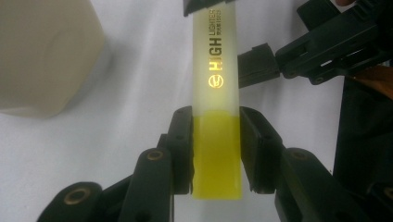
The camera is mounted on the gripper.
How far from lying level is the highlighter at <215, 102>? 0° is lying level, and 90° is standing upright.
0°.
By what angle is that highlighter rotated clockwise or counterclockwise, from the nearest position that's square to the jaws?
1° CW.
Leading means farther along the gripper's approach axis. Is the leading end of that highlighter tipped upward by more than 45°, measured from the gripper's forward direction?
Yes.
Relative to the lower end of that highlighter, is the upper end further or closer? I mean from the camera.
Further.
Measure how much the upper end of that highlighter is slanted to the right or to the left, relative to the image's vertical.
0°.
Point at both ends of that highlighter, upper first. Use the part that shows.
<215, 3> and <215, 199>
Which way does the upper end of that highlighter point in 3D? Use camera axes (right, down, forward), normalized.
(0.02, -0.98, 0.20)
